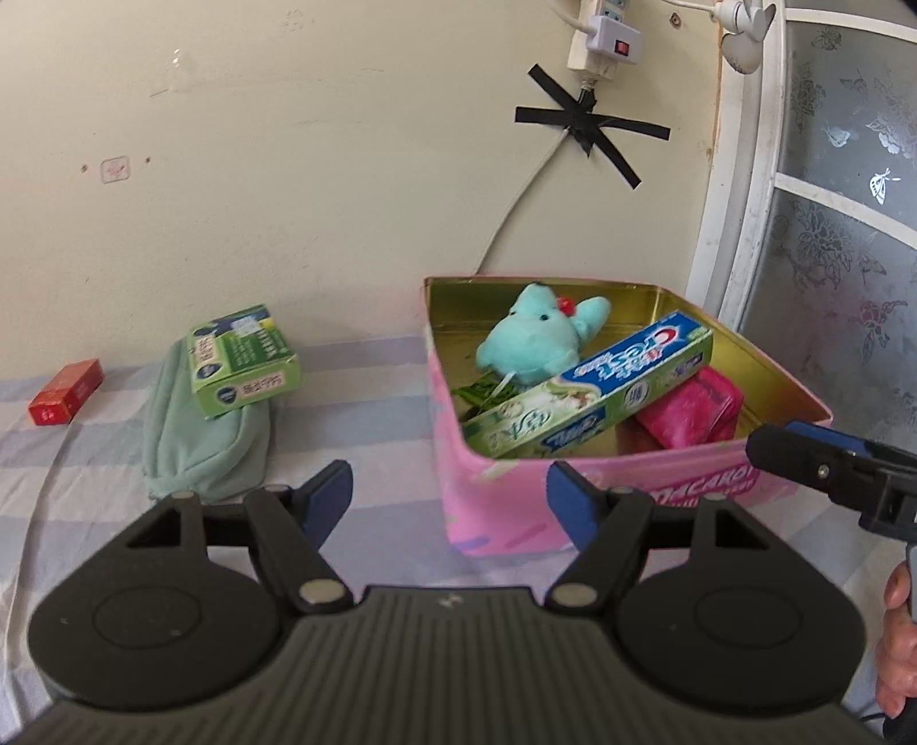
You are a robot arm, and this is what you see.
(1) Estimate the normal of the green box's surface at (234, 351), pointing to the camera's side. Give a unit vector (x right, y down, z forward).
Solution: (-0.03, -0.85, -0.53)
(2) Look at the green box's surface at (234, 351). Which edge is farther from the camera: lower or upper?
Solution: upper
